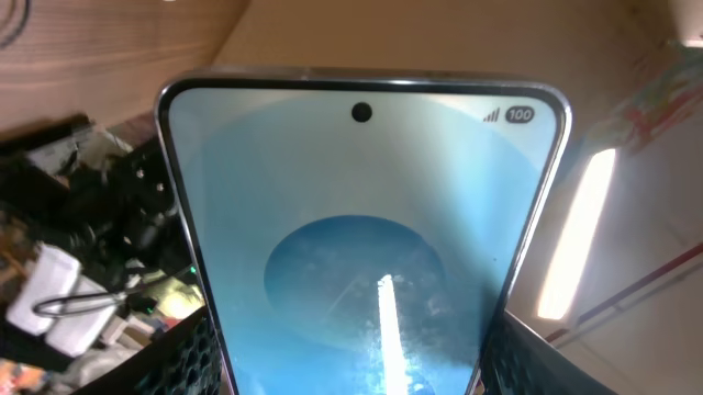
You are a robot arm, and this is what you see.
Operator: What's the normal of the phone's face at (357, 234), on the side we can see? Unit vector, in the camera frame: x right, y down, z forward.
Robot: [-0.03, 0.47, -0.88]
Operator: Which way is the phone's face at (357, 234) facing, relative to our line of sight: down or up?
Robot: Down.
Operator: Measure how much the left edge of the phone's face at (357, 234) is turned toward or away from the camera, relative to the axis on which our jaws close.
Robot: Away by 1°.
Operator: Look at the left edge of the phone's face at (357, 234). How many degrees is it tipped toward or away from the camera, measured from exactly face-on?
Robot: Away by 1°.
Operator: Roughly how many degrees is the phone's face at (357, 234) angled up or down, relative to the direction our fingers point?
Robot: Down by 2°.
